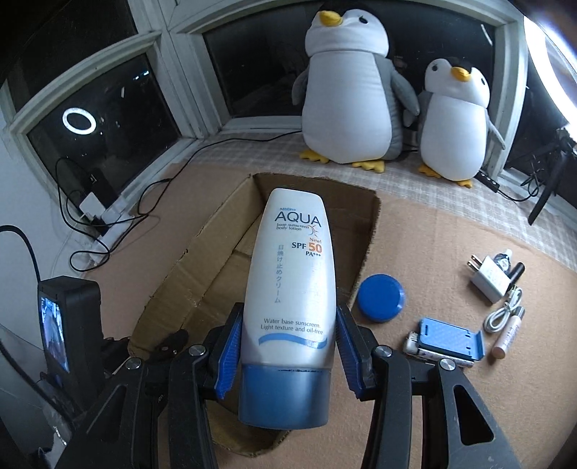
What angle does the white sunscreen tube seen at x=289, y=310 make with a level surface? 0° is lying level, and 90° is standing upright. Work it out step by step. Ends: lower x=283, y=429; upper x=295, y=189
Axis, upper to lower (right, down, forward): (-0.05, 0.82, -0.57)
Up: (-0.18, -0.63, -0.76)
Result: 4 deg
